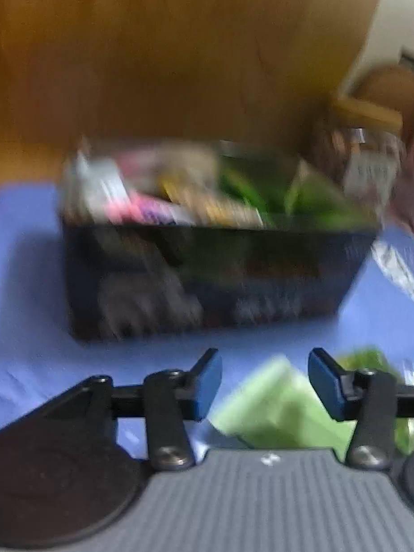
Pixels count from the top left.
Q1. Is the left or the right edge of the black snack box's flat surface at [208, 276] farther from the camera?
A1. right

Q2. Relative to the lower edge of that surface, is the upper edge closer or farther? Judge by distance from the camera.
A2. closer

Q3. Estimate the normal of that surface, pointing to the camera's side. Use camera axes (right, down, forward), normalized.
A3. [0.28, 0.62, -0.73]

